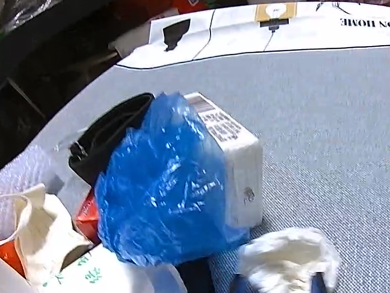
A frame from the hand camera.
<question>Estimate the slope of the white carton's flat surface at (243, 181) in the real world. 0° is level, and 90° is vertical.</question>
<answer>88 degrees</answer>
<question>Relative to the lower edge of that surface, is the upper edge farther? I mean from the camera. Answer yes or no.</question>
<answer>no</answer>
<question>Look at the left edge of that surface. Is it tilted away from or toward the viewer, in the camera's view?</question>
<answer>toward the viewer</answer>
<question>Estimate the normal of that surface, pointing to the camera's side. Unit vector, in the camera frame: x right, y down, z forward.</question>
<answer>[0.58, 0.28, -0.77]</answer>
